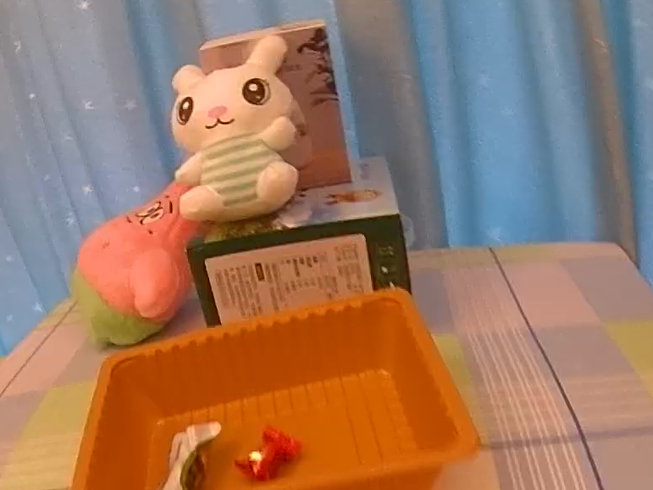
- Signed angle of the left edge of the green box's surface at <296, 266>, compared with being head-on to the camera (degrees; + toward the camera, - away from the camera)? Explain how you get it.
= Normal (right, down, forward): x=-0.05, y=0.28, z=-0.96
Result: -5
